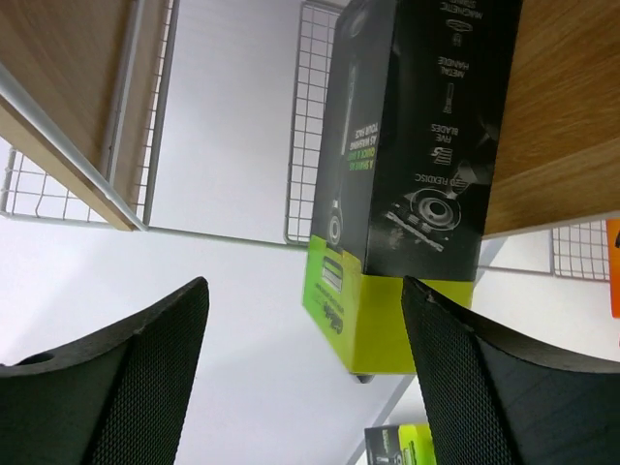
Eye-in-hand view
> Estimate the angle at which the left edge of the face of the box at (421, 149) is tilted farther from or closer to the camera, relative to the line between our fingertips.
10 deg closer to the camera
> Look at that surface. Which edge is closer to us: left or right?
The left edge
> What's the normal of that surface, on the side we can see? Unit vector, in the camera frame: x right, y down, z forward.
x=0.18, y=0.08, z=-0.98
